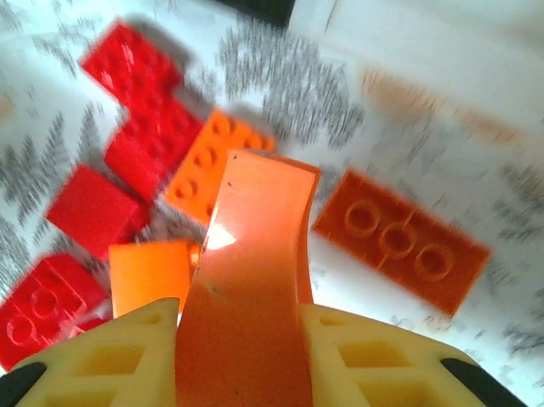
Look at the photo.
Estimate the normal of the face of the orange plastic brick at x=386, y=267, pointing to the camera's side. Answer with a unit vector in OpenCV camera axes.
x=-0.08, y=-0.04, z=-1.00
